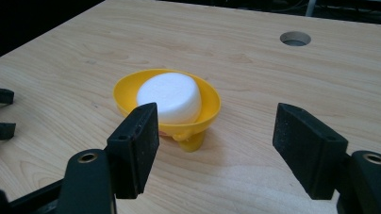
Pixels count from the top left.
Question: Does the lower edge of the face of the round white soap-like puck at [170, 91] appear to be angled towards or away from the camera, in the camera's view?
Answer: towards

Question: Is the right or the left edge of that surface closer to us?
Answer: right

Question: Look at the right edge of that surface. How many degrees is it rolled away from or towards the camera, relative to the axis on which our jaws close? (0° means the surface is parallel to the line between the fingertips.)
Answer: 7° towards

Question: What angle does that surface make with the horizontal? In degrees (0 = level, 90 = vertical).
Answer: 1°

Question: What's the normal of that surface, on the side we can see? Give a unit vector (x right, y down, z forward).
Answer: x=-0.15, y=-0.69, z=-0.71

